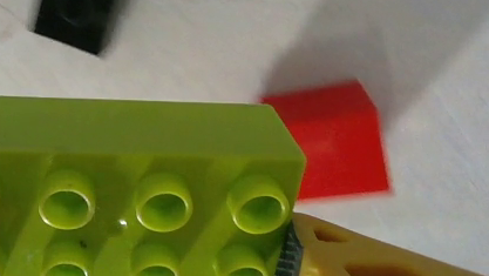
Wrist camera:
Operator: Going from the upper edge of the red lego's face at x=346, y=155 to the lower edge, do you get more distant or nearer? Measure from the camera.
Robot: more distant
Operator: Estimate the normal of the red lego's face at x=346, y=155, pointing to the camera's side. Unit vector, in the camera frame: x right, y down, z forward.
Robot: x=-0.06, y=0.41, z=-0.91
